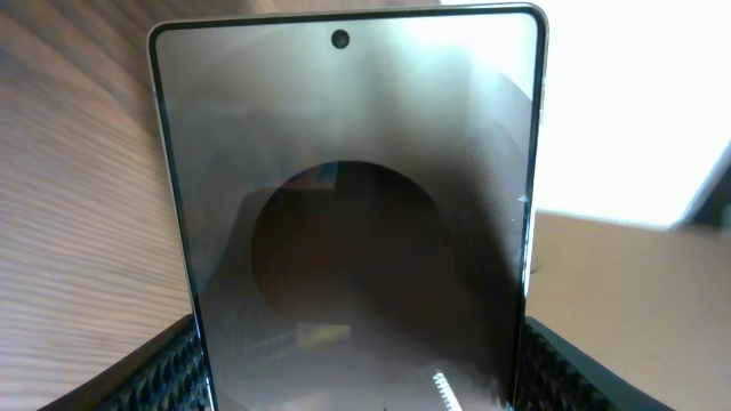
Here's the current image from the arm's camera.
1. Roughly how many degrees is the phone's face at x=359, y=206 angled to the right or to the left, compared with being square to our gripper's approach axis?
0°.
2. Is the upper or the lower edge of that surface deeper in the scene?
Lower.
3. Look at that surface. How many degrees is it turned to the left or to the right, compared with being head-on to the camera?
Left by 2°.
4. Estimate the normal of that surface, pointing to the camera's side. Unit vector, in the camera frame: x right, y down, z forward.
[-0.01, 0.25, -0.97]
